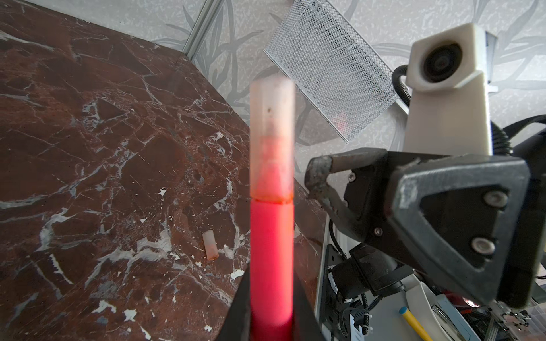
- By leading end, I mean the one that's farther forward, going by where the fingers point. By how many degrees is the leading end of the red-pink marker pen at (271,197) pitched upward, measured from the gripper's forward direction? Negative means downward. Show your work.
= Ends: upper (270,76); lower (272,340)
Axis, lower to upper (right, down, forward): (-0.01, -1.00, -0.07)
Fingers: (-0.02, -0.45, 0.89)
Result: 67
